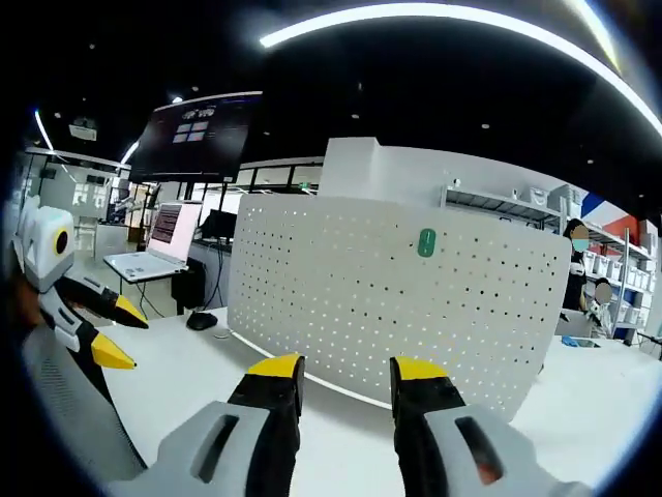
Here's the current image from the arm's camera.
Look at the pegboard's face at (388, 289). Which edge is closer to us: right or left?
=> right
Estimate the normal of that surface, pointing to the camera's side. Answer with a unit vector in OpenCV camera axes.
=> x=-0.45, y=-0.04, z=-0.89
